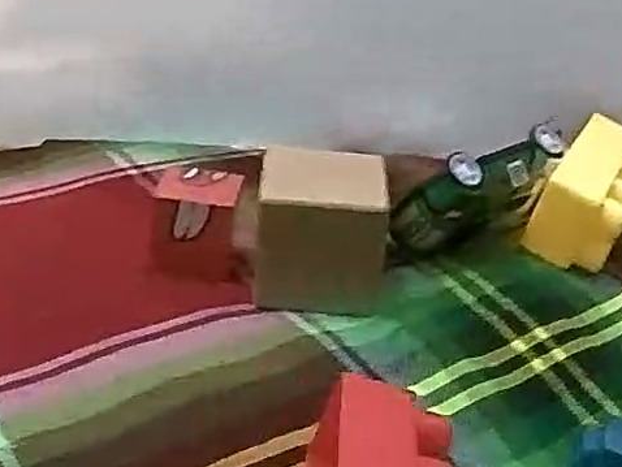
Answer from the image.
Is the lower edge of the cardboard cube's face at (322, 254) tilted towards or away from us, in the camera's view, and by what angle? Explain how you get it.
Normal (right, down, forward): (0.06, 0.43, -0.90)
Result: 27 deg away from us
